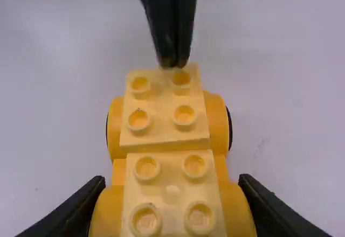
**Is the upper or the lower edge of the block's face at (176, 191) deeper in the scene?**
upper

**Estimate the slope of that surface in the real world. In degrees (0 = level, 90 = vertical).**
3 degrees

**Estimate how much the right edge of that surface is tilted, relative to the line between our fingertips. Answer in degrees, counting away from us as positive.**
1

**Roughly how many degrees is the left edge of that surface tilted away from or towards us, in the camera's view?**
towards by 1 degree

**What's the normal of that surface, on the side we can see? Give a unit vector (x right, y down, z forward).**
[0.01, -0.53, -0.85]

